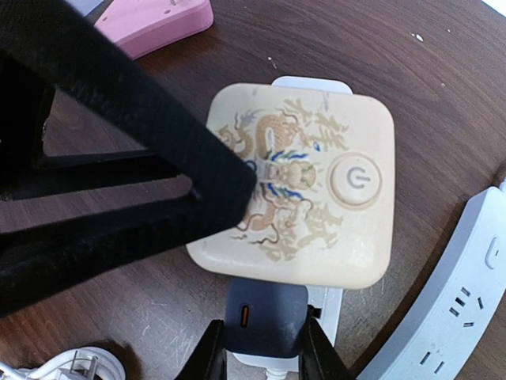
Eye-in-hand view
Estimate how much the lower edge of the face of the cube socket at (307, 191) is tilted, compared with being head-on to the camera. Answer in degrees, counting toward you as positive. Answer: 11
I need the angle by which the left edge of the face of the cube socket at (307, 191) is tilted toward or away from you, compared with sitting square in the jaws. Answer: 5 degrees away
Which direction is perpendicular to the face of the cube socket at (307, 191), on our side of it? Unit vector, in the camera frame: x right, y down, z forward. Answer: (-0.12, -0.20, -0.97)
